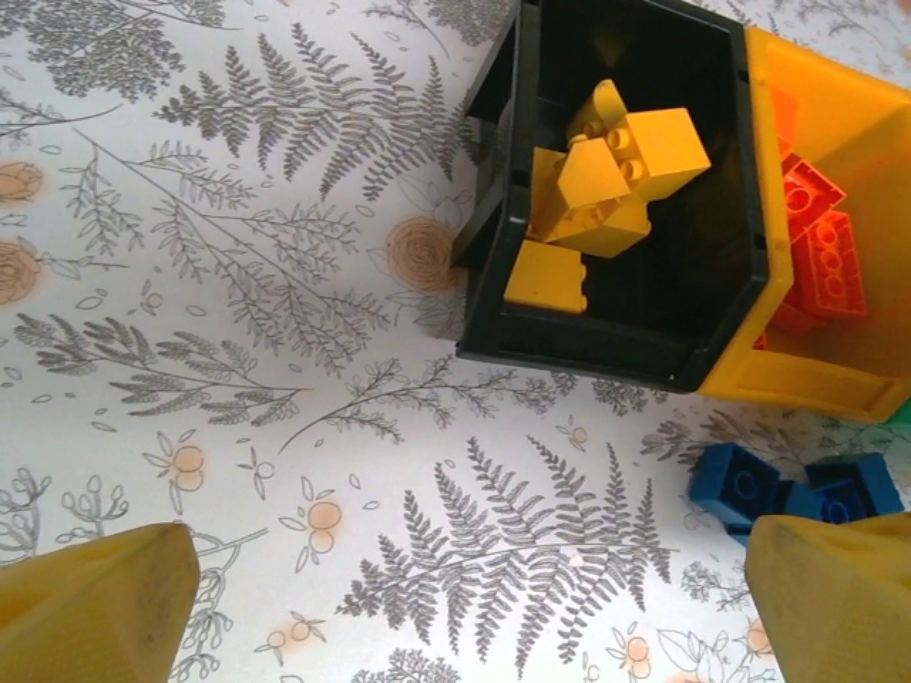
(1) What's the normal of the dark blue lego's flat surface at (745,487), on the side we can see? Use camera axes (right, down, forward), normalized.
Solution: [0.21, -0.27, -0.94]
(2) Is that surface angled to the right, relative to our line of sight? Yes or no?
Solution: yes
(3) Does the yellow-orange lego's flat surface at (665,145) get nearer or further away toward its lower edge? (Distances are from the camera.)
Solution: nearer
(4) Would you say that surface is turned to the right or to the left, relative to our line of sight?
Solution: right
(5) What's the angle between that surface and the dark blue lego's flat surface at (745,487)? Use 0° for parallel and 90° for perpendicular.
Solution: 7°
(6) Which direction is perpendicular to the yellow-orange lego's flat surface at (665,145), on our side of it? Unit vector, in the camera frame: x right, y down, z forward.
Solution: [0.33, -0.26, -0.91]
